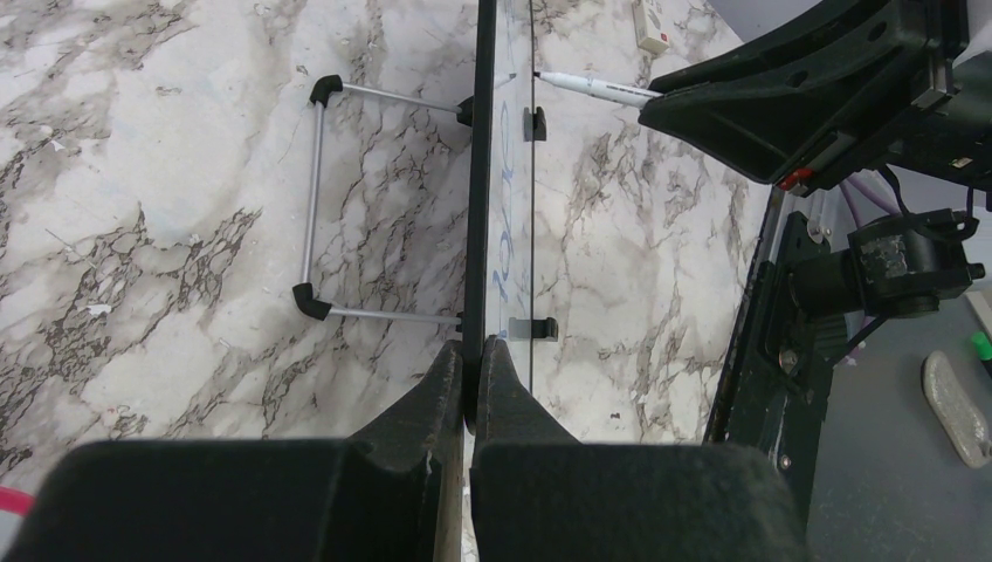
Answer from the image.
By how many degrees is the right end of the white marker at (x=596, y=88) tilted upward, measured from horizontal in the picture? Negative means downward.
-13

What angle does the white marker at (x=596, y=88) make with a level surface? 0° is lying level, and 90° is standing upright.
26°

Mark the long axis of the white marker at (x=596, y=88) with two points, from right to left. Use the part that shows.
(x=658, y=102) and (x=534, y=74)

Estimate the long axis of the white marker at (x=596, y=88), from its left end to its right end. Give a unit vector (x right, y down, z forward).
(0.97, 0.23, -0.04)

